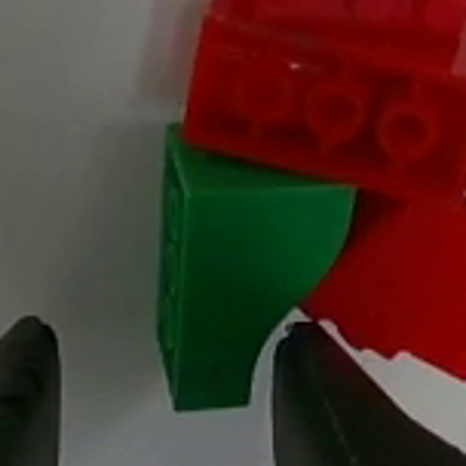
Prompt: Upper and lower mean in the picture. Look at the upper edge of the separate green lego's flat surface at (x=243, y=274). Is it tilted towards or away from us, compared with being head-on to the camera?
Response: Towards

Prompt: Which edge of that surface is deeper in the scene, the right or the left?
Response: Right

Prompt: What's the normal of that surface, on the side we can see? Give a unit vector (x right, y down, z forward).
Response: (0.18, 0.58, -0.79)

